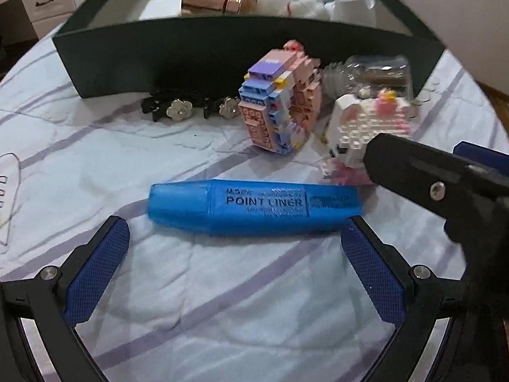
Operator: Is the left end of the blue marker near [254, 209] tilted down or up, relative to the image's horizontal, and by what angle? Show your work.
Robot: Ends: left [148, 203]; right [361, 208]
Result: up by 1°
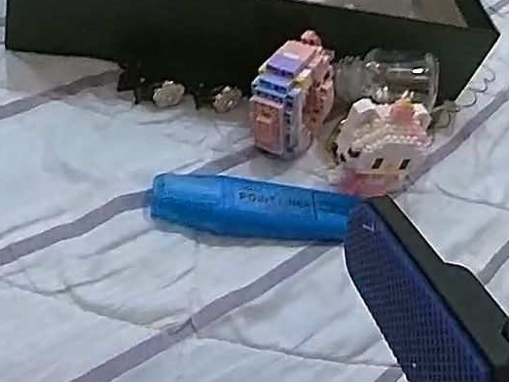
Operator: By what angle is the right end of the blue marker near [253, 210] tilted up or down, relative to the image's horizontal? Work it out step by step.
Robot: Ends: right [358, 222]; left [148, 194]
Result: down by 8°
